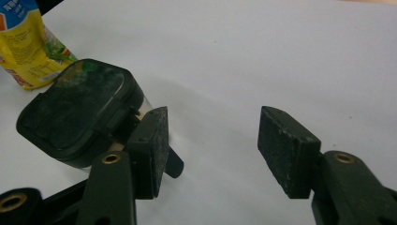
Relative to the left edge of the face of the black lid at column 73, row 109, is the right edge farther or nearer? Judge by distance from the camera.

Nearer.

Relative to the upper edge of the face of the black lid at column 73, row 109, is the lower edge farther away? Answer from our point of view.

No.

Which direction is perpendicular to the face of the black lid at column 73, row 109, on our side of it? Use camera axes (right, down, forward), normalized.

x=-0.22, y=-0.50, z=-0.84

